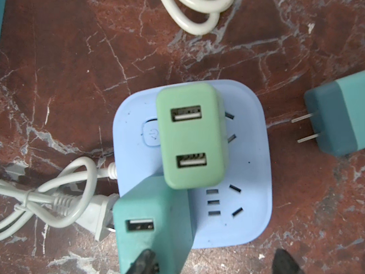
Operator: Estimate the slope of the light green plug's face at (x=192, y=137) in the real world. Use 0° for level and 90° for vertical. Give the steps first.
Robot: Normal (right, down, forward): (-0.22, 0.10, -0.97)
Up: (-0.24, 0.10, -0.97)
Result: 1°
